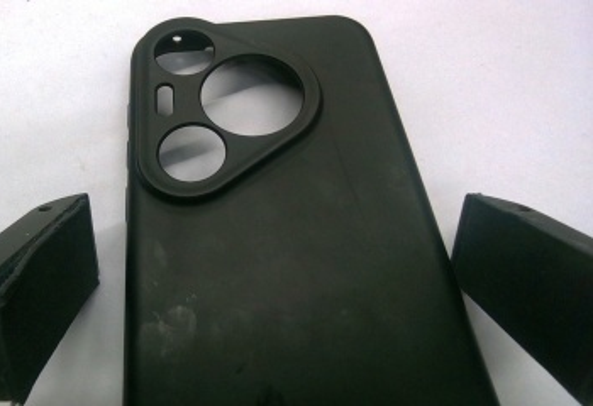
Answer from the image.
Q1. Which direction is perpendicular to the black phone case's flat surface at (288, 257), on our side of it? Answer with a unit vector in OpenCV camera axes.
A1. x=0.14, y=-0.41, z=-0.90

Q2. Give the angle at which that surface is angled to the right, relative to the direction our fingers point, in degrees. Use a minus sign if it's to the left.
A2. -1

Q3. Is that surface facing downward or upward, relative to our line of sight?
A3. upward

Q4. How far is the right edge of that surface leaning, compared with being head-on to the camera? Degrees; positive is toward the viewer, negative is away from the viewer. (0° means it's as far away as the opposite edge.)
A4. -8

